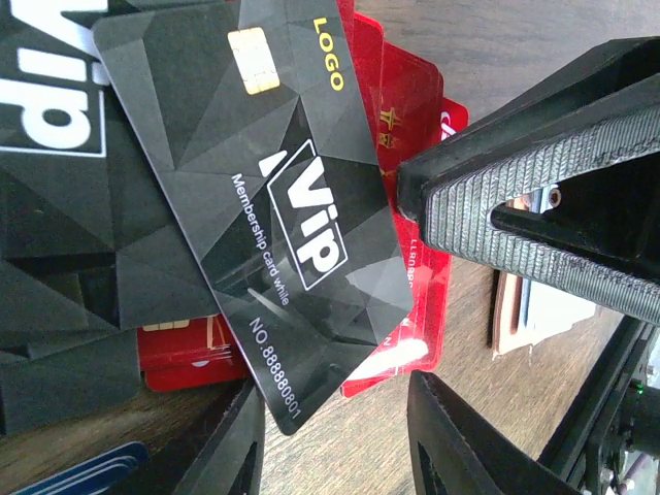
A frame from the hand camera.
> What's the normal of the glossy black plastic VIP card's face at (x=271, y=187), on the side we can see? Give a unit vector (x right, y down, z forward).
(0.69, 0.08, -0.72)
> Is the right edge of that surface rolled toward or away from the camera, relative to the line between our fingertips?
away from the camera
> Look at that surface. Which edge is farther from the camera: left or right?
the right edge
